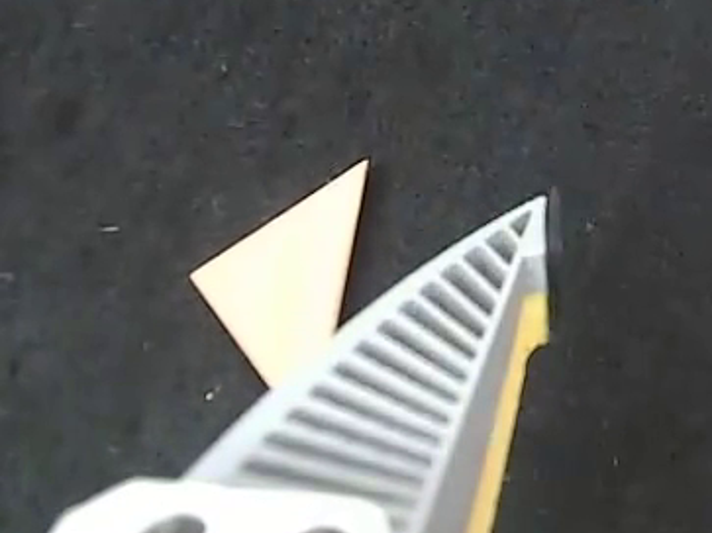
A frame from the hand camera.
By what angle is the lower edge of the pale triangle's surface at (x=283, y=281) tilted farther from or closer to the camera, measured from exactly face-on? 7 degrees closer to the camera
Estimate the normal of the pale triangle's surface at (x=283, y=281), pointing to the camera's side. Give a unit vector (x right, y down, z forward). x=0.01, y=-0.13, z=-0.99
